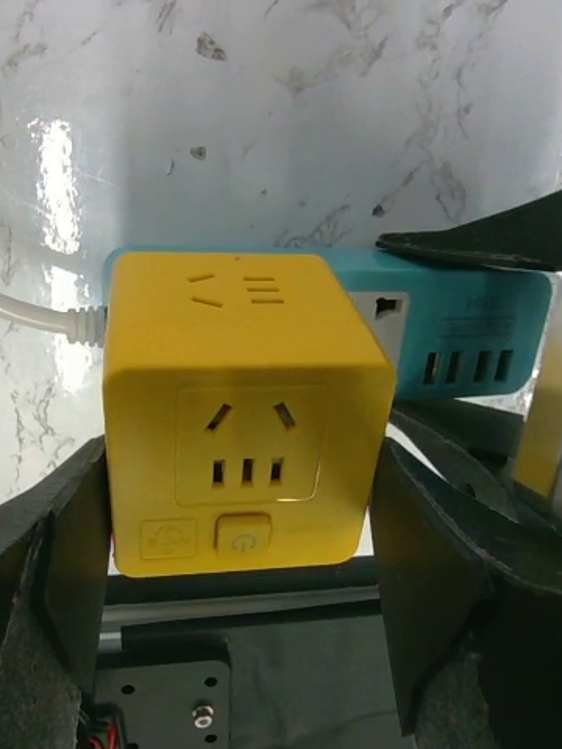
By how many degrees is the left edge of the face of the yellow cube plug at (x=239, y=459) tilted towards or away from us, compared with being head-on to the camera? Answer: Towards by 8 degrees.
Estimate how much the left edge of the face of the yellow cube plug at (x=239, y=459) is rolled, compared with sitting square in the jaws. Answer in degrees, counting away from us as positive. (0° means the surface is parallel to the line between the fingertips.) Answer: -8
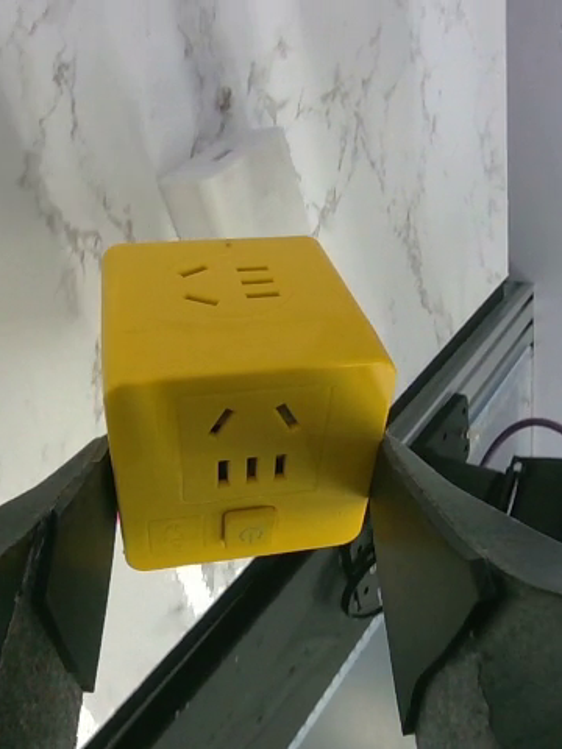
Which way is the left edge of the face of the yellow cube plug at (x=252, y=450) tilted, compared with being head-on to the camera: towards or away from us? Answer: Towards.
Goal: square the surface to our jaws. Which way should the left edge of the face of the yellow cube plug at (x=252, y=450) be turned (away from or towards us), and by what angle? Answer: Turn it away from us by 11 degrees.
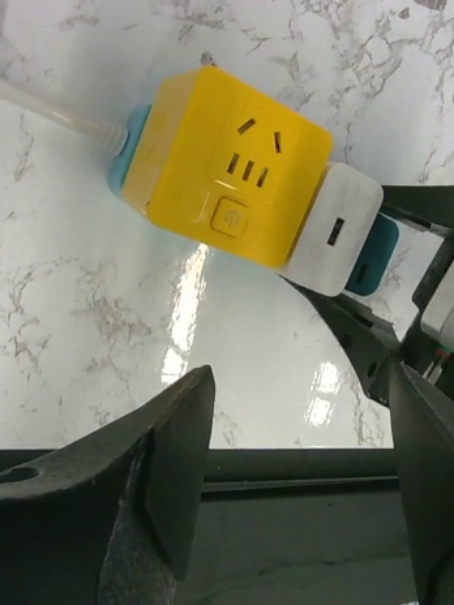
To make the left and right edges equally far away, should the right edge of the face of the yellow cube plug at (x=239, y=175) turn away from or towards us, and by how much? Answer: Turn it towards us by 22 degrees.
